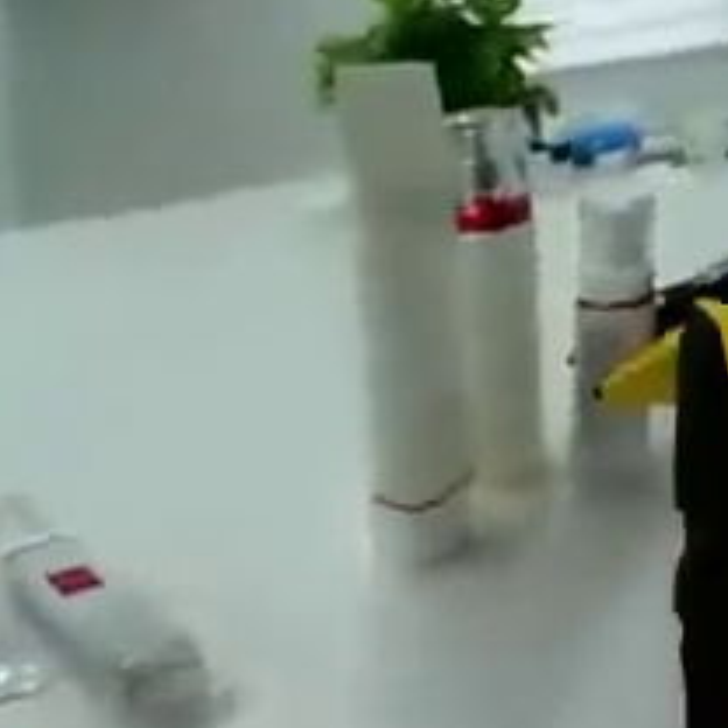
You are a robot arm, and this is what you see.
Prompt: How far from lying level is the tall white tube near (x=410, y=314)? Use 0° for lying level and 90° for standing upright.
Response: 88°

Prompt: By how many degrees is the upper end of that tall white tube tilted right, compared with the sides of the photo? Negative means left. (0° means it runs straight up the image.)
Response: -4

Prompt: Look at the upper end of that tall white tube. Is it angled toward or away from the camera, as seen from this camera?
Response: toward the camera

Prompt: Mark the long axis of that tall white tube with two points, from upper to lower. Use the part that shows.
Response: (x=389, y=63) and (x=420, y=563)

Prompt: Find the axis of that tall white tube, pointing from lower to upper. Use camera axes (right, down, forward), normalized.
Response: [-0.08, -0.94, -0.32]

